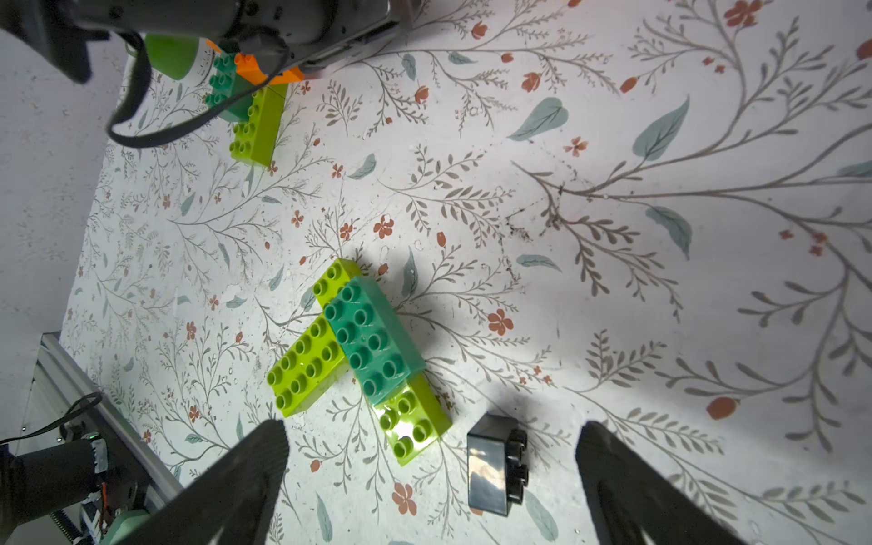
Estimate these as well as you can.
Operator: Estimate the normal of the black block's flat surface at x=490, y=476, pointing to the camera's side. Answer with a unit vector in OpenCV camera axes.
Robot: [-0.43, -0.09, -0.90]
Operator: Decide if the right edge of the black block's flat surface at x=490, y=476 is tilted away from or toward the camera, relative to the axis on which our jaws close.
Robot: Toward
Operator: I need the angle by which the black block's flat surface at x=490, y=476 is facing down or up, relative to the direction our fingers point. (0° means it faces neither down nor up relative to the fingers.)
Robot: Up by 33 degrees
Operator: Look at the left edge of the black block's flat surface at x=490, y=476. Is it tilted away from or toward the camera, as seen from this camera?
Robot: Away
